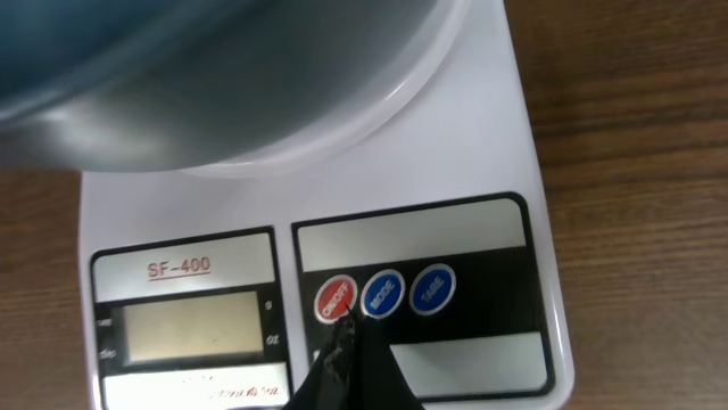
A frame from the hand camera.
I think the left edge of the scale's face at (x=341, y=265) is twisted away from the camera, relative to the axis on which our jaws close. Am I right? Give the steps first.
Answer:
Normal (right, down, forward): x=-0.18, y=-0.07, z=-0.98
Line between the fingertips: x=1.00, y=0.01, z=0.00
Result: Yep
